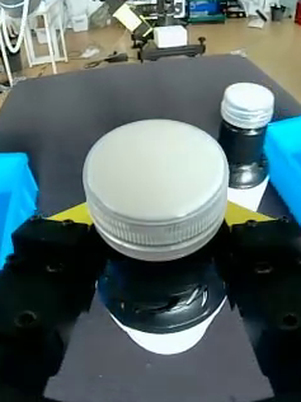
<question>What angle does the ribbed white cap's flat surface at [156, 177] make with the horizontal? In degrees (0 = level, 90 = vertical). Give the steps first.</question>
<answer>Normal (right, down, forward): (-0.06, -0.51, -0.86)
Up: (-0.05, -0.62, -0.78)
Result: 8 degrees.</answer>
